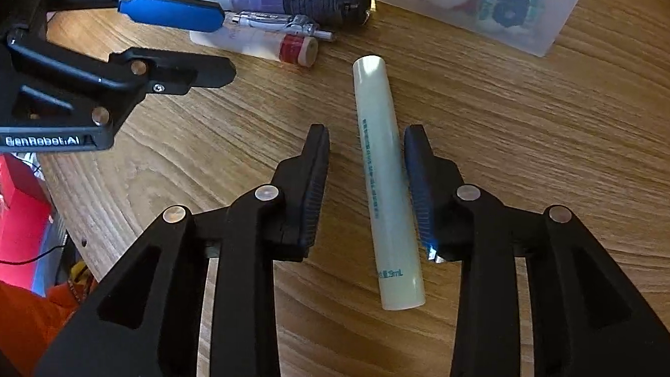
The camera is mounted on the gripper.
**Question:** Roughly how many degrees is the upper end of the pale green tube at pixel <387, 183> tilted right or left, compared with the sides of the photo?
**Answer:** 9° left.

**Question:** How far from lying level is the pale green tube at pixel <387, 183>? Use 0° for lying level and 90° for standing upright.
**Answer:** 2°.

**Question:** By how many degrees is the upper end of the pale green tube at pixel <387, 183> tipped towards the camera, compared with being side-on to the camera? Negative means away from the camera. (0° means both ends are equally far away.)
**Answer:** -14

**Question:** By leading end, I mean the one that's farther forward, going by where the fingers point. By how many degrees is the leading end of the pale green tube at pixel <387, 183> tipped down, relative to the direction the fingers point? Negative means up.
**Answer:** -39

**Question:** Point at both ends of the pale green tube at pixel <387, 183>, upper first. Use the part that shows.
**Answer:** <367, 56> and <405, 308>

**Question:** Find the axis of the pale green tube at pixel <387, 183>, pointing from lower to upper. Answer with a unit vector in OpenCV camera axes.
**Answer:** (-0.08, -0.97, 0.21)

